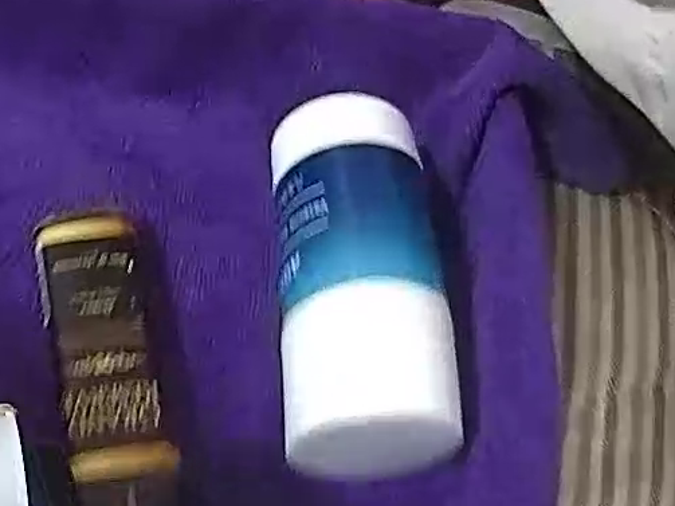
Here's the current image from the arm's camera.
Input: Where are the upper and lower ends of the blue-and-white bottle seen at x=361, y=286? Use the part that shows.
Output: x=333, y=93 and x=371, y=481
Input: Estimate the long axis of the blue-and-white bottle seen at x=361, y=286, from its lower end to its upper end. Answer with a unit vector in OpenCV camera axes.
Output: (-0.09, -0.84, 0.53)
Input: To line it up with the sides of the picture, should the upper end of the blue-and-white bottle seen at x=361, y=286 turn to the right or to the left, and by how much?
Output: Turn it to the right by 6°.
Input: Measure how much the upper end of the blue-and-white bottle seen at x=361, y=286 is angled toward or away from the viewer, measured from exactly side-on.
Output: Away from the viewer by 31°.
